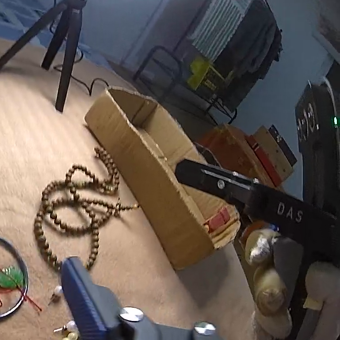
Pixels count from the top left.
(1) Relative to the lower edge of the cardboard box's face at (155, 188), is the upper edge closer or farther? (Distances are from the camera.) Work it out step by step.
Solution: Normal (right, down, forward): x=-0.54, y=0.18, z=-0.82
Result: Closer.
